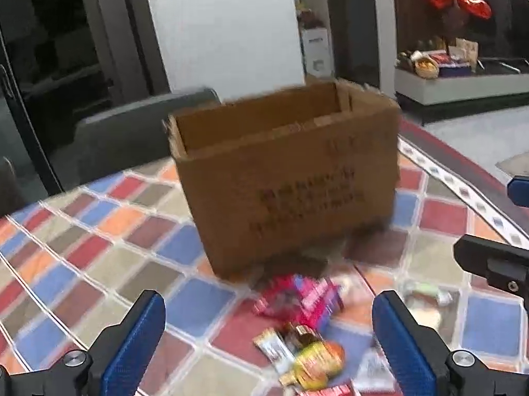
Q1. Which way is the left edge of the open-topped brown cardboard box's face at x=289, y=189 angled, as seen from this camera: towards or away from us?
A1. towards

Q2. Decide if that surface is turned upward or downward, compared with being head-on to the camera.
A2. down

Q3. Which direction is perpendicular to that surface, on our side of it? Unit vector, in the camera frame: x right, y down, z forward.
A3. x=0.28, y=0.51, z=-0.81

